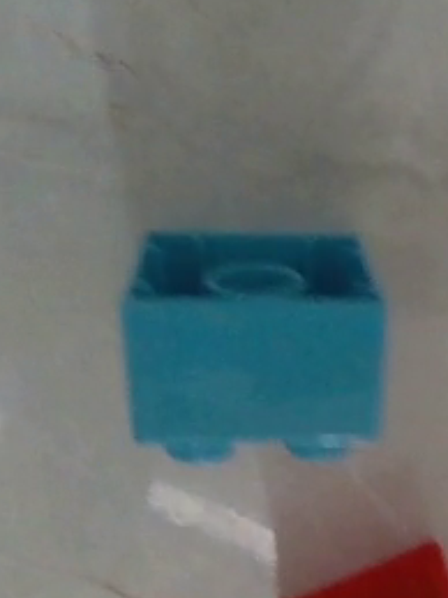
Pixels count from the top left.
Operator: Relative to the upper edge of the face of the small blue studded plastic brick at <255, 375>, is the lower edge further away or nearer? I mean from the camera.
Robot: further away
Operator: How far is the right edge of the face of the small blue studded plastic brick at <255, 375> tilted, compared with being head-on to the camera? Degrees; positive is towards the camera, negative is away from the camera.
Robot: 0
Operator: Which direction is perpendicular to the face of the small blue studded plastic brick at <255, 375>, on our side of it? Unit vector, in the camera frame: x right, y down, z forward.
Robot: [-0.03, 0.28, -0.96]
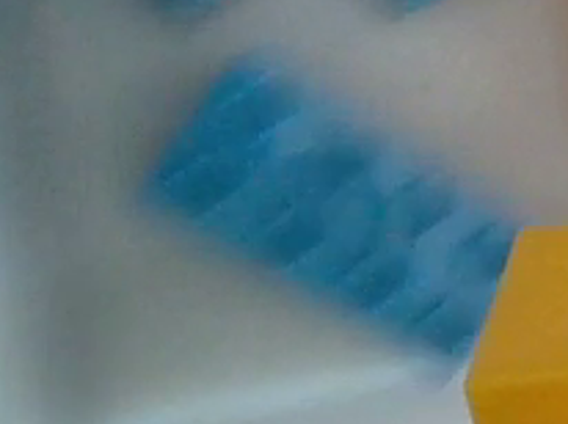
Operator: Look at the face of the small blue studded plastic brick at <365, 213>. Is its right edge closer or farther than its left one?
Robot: farther
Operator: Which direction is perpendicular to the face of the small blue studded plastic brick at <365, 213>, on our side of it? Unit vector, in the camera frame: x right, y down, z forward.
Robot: [0.12, 0.04, -0.99]
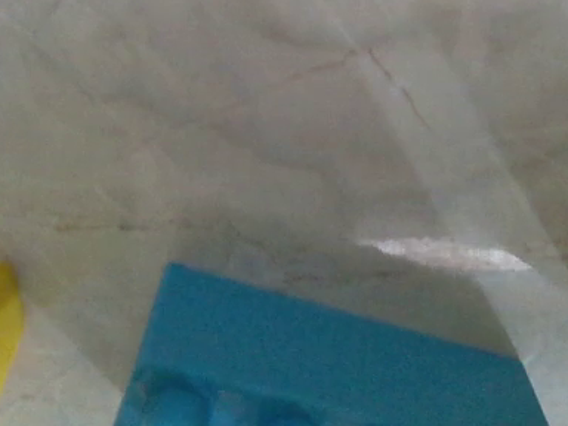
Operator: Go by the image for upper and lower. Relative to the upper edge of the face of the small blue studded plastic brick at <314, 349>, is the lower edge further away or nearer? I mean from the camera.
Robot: nearer
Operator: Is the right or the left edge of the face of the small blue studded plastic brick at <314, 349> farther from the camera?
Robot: the right edge
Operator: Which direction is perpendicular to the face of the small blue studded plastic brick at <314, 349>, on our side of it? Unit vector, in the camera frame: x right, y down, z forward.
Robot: [0.31, -0.75, -0.59]
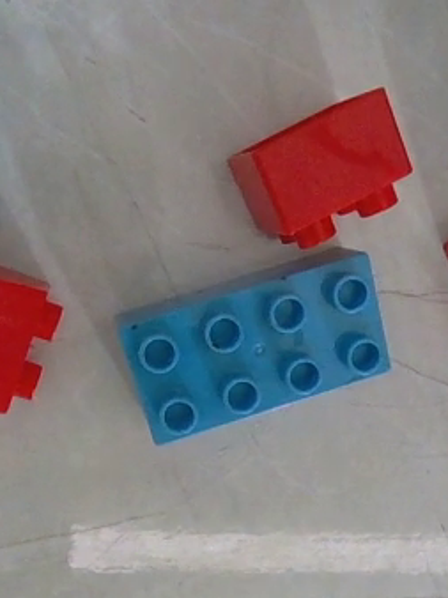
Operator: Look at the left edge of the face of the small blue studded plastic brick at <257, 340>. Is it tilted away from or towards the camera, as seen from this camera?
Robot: towards the camera
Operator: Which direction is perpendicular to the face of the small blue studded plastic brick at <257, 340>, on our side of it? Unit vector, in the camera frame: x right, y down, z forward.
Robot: [0.18, 0.07, -0.98]
